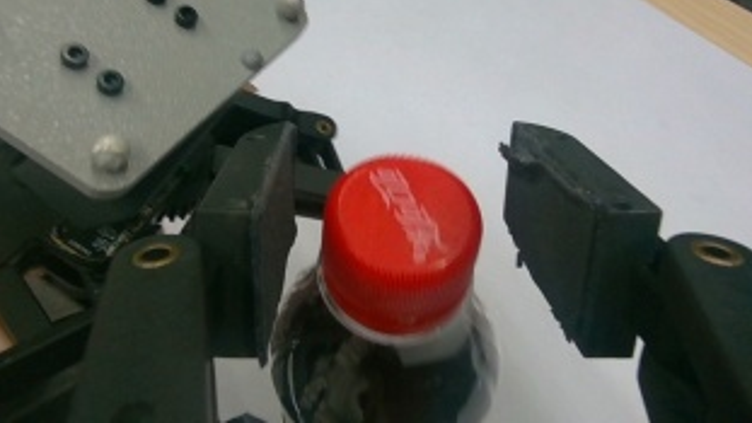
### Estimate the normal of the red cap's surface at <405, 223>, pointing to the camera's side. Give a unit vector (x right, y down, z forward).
(0.06, -0.56, -0.83)

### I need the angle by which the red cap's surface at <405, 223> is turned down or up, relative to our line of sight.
Up by 33°.

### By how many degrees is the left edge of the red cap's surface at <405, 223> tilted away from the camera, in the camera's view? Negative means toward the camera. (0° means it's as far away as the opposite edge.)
-7

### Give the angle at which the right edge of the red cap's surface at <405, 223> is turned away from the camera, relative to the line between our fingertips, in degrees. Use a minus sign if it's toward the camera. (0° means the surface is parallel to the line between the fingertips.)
1

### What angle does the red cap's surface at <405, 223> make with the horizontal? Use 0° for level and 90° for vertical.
4°.

